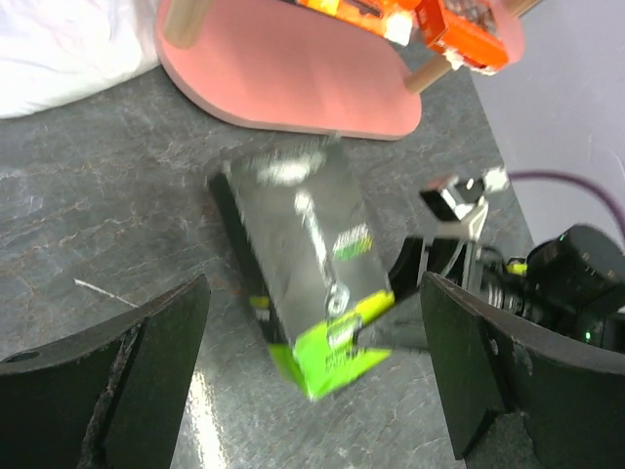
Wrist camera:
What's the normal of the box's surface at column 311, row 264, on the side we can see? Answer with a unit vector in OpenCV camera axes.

x=0.46, y=-0.02, z=-0.89

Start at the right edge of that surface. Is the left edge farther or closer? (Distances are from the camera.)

closer

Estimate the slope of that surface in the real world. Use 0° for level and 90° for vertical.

17 deg

